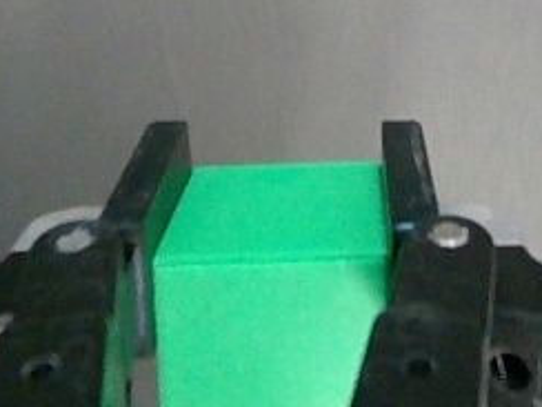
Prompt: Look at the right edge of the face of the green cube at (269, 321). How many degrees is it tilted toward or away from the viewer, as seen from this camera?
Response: 5 degrees toward the viewer

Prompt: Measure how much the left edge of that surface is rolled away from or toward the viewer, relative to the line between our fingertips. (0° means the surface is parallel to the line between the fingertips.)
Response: 0 degrees

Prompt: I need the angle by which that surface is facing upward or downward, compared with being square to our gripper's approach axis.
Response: 2 degrees downward

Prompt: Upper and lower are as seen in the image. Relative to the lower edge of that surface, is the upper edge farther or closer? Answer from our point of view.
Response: closer

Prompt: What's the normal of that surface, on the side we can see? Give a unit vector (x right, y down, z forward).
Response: (-0.08, 0.46, -0.89)

